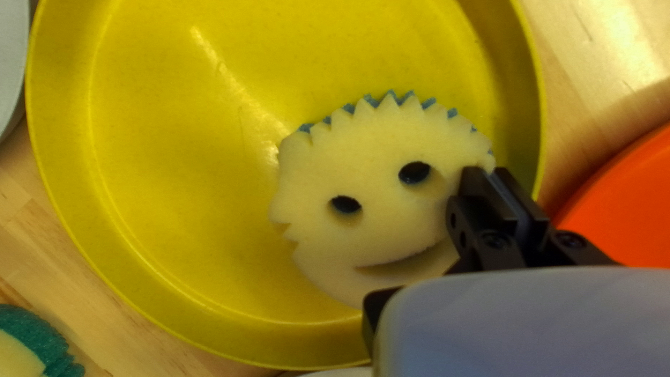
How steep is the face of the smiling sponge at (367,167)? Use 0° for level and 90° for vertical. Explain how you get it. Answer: Normal (right, down, forward): (-0.13, 0.40, -0.91)
Up: (-0.12, 0.32, -0.94)
Result: 4°.
